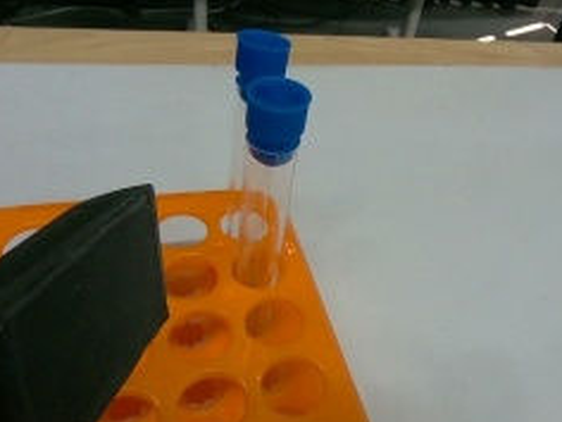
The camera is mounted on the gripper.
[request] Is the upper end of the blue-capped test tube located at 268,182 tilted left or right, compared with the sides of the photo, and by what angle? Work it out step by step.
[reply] Ends: upper 279,77; lower 256,287
Result: 6° right
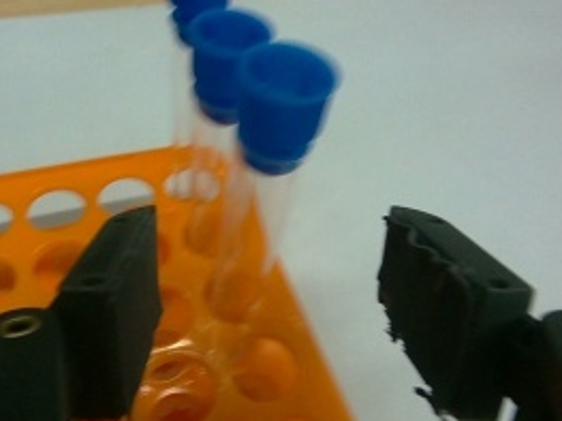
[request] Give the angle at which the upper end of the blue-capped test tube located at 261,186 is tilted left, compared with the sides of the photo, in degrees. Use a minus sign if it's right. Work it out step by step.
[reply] Ends: upper 294,44; lower 229,320
Result: -13
